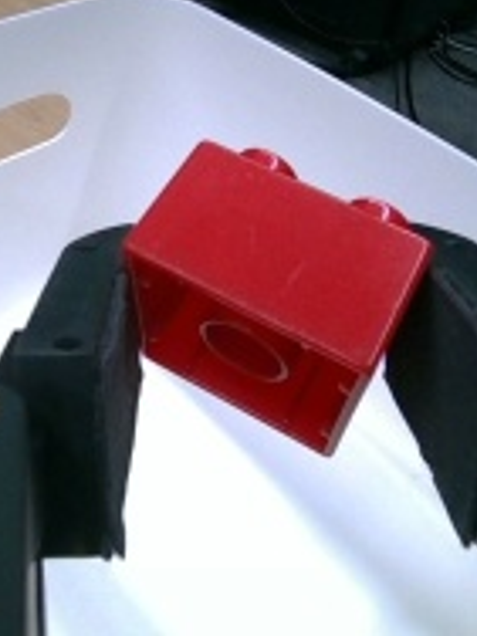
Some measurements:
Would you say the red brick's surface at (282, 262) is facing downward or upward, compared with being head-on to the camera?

up

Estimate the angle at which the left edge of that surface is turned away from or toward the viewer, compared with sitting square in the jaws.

0 degrees

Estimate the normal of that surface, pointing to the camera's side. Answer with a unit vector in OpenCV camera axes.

(0.05, -0.46, -0.89)

